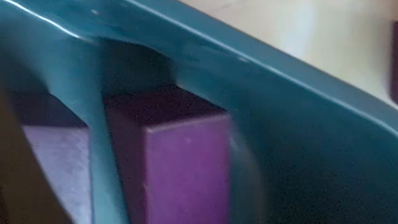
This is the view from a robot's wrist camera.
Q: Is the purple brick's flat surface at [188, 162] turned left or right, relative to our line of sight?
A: Right.
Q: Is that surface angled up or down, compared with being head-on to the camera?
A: Down.
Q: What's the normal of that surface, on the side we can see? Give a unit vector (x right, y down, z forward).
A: x=0.48, y=0.52, z=-0.71
